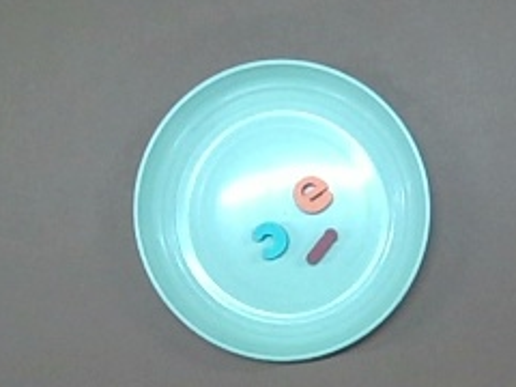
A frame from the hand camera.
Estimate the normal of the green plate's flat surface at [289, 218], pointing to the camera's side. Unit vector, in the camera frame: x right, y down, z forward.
x=-0.13, y=-0.10, z=-0.99

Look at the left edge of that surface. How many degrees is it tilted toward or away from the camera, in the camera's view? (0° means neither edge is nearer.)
Away by 5 degrees.

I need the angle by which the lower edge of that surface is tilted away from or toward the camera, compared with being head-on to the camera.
Toward by 4 degrees.

